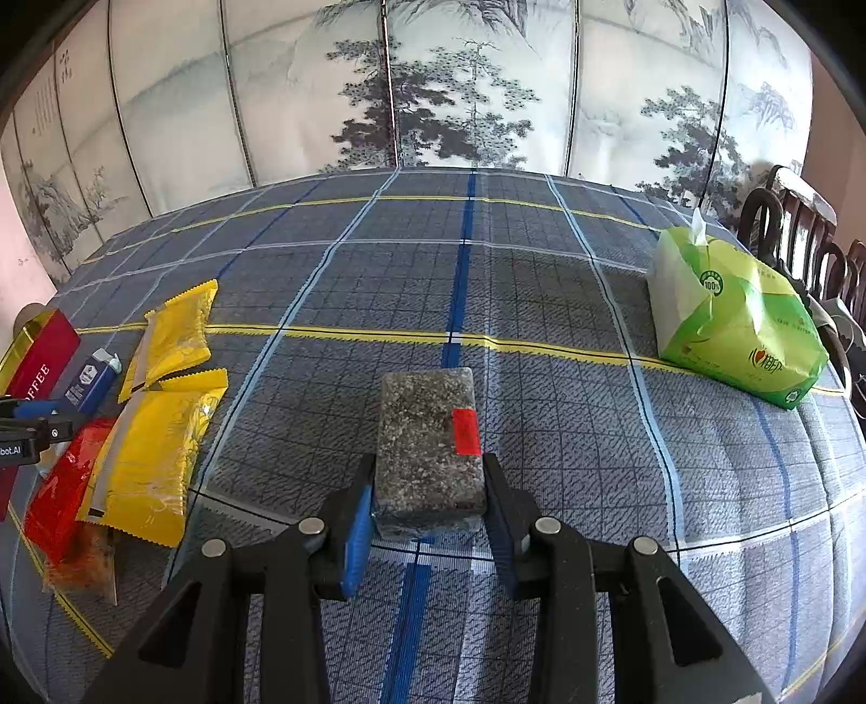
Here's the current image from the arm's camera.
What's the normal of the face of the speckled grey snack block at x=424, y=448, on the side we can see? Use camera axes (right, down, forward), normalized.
[-0.02, -0.68, -0.73]
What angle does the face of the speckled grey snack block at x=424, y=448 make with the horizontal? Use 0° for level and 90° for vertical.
1 degree
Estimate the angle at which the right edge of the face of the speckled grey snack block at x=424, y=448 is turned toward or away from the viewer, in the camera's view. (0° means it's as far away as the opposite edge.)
toward by 3 degrees
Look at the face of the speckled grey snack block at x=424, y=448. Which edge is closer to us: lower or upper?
lower
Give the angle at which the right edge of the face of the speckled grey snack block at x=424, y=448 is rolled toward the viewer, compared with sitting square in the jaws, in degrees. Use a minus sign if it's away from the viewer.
2
